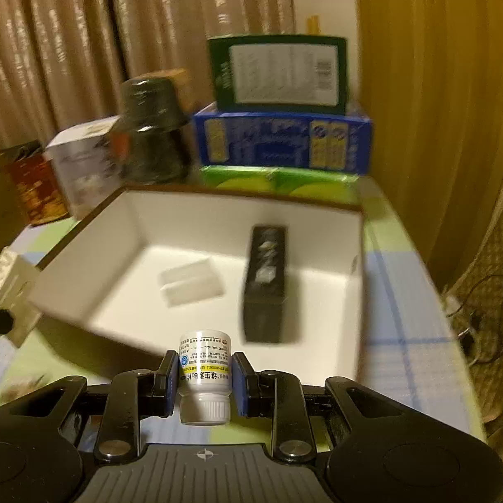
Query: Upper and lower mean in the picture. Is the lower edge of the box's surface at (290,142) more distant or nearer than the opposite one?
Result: More distant
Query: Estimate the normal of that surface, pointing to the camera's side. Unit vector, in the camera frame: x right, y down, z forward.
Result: [-0.20, 0.62, -0.76]
